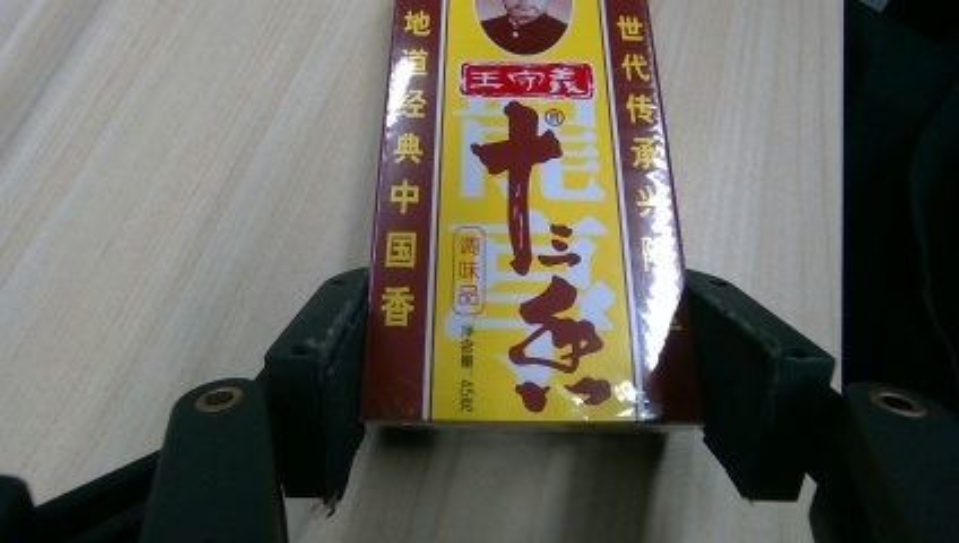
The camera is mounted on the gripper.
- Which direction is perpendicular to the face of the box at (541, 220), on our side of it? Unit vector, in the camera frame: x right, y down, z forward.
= (0.00, -0.29, -0.96)
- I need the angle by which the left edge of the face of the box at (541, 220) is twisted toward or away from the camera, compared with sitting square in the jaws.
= 0 degrees
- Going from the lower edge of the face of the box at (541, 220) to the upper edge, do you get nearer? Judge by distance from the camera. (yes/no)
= No
